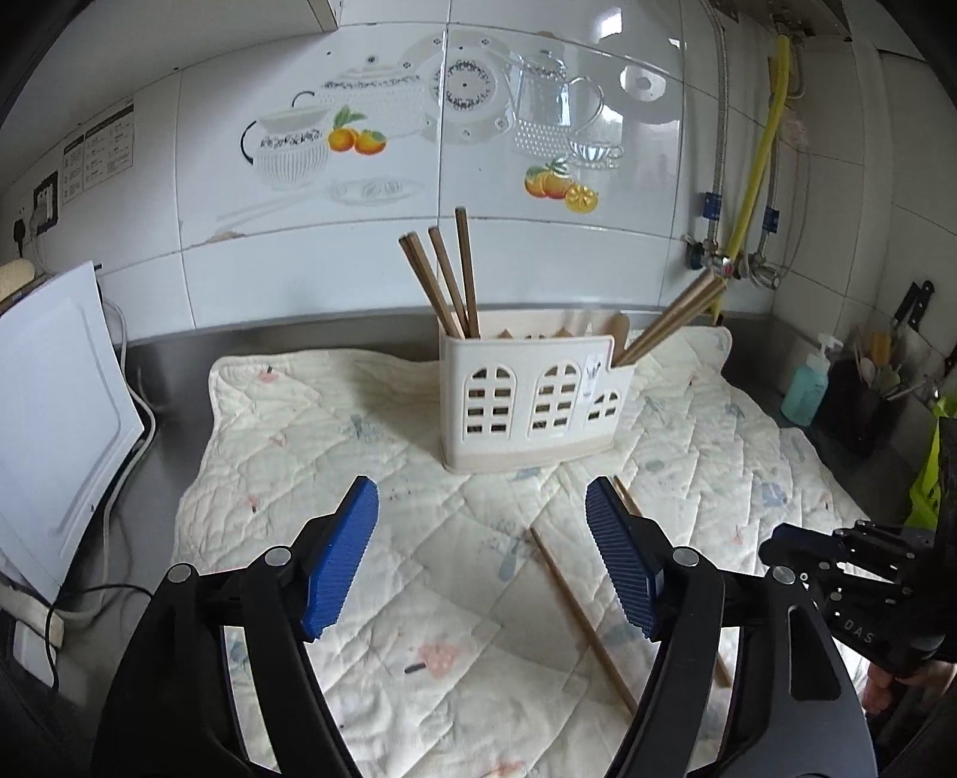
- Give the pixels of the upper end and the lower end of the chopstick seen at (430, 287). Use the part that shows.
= (406, 234) and (455, 339)
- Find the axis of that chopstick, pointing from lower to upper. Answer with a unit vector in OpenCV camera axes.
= (-0.28, -0.60, -0.75)
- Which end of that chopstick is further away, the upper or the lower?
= Lower.
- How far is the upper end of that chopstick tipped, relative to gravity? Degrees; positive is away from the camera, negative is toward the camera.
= -18
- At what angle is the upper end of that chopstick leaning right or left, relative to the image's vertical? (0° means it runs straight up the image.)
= Left by 25°.
